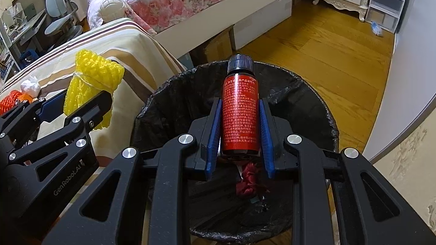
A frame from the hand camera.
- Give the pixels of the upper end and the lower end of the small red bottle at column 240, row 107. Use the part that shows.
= column 242, row 54 and column 237, row 160
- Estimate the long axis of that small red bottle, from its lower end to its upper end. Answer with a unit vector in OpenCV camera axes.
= x=0.10, y=-0.94, z=0.33
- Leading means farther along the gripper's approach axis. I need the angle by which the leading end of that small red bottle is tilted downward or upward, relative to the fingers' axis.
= upward by 36 deg
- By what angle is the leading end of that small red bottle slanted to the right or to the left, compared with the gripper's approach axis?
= to the right by 3 deg
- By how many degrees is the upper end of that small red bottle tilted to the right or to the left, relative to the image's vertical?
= to the right by 3 deg
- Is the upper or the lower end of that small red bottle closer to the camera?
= the lower end
